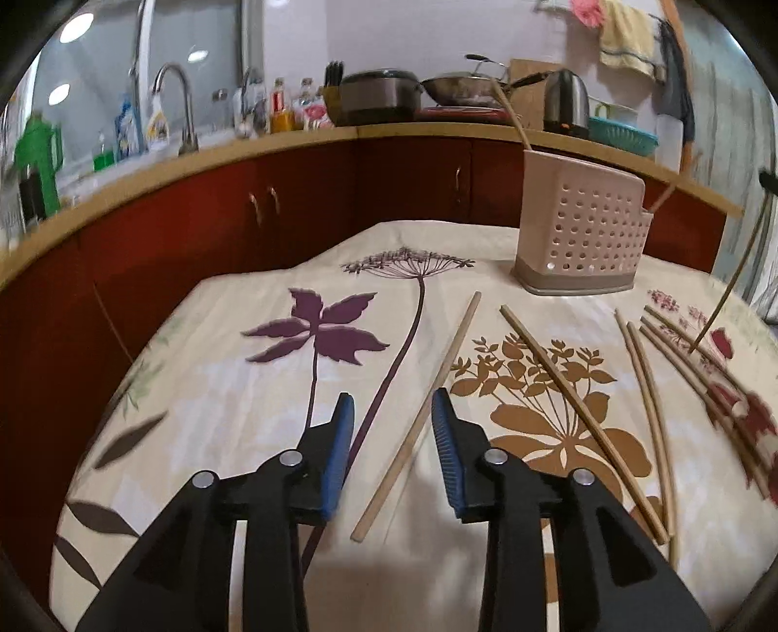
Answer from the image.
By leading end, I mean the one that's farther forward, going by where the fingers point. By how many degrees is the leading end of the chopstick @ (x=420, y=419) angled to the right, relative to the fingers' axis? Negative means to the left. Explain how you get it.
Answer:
Ends: upper (x=478, y=291); lower (x=353, y=540)
Axis, lower to upper (right, down, forward): [0.43, -0.53, 0.73]
Fingers: [0.00, -0.23, 0.97]
Result: 28
